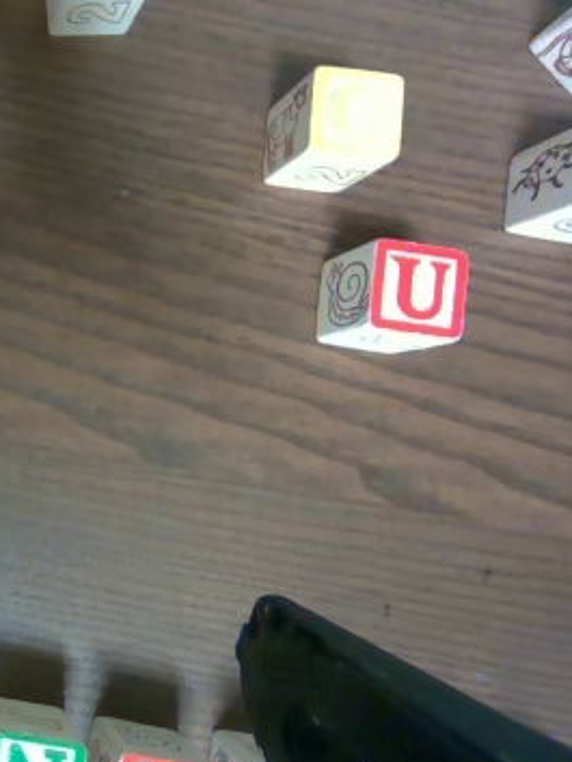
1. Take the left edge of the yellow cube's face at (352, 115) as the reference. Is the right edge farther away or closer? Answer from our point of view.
farther away
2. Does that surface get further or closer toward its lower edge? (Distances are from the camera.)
closer
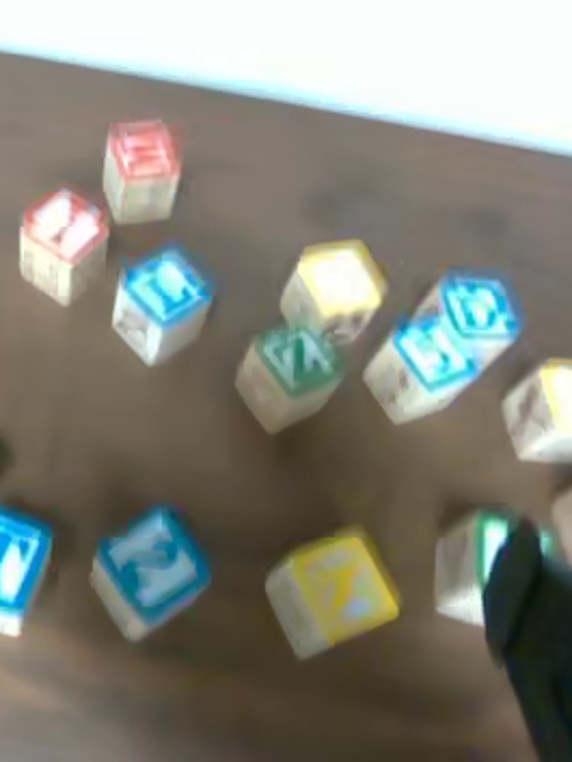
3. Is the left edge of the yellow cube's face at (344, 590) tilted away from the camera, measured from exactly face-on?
no
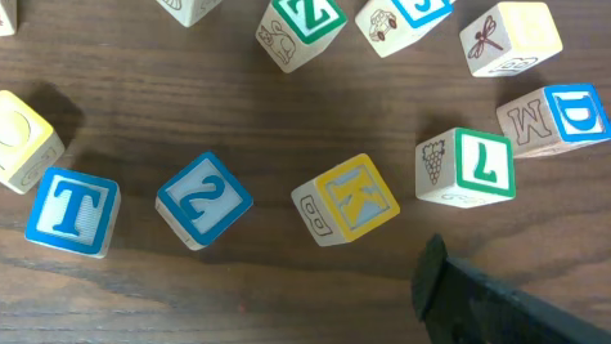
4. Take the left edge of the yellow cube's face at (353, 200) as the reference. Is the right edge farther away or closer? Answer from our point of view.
farther away
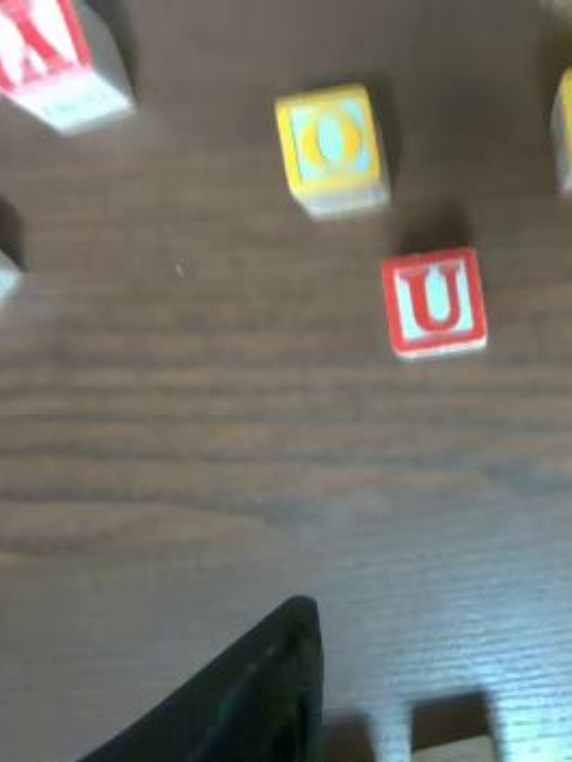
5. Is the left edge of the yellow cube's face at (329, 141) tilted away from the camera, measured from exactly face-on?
yes
